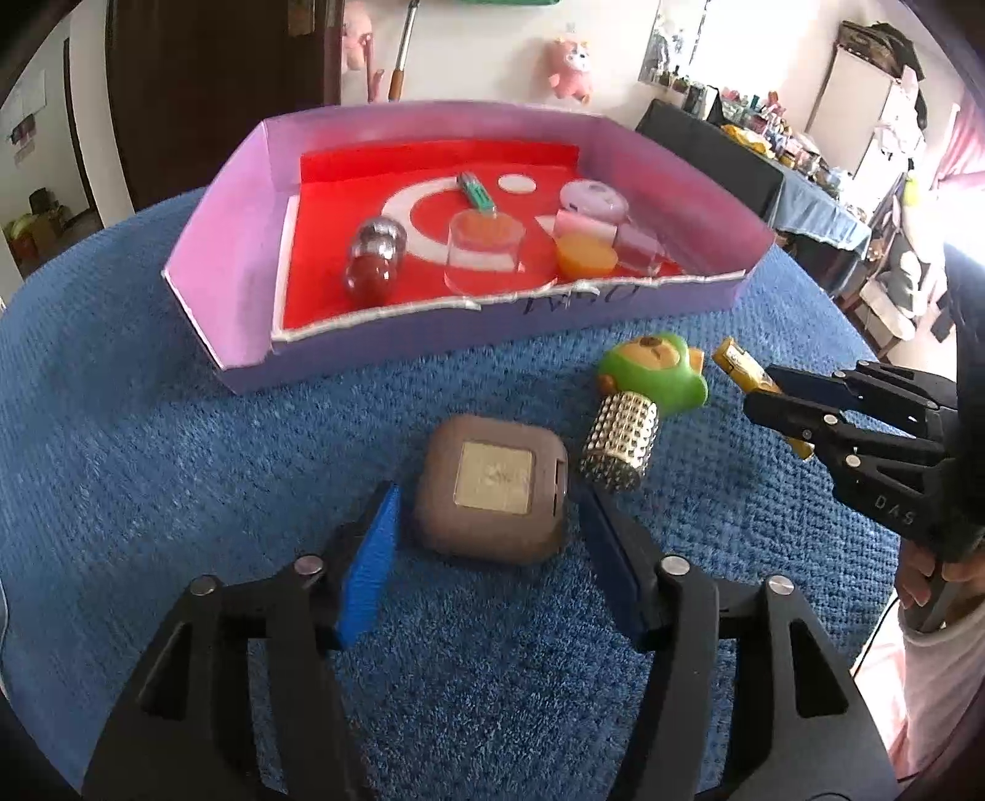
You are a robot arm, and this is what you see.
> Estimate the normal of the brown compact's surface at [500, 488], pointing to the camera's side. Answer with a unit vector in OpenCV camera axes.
[0.13, -0.50, -0.86]
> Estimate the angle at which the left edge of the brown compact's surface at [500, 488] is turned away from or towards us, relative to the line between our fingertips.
6 degrees towards us
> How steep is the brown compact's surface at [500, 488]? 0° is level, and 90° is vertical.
4 degrees
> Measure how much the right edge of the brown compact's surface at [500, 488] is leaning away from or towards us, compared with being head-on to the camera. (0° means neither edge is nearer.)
9 degrees away from us
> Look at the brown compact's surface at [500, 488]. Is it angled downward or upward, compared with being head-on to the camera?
upward
